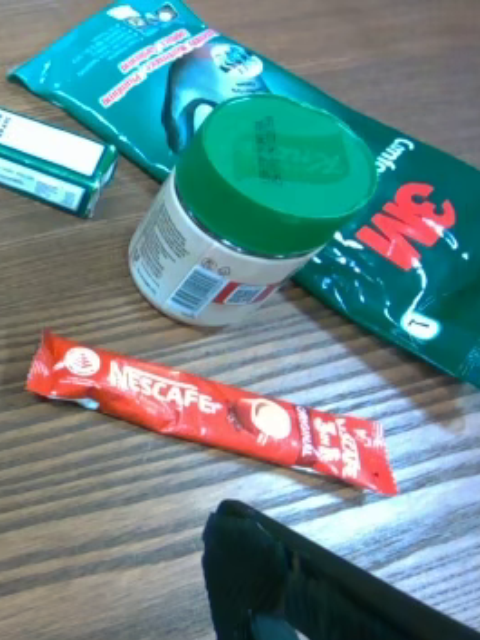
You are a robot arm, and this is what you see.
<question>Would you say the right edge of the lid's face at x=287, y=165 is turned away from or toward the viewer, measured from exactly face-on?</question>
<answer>Away.</answer>
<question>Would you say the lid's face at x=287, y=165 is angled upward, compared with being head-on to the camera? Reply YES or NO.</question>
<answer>YES</answer>
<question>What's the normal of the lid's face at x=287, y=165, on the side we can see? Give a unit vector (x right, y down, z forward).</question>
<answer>(0.44, -0.47, -0.77)</answer>
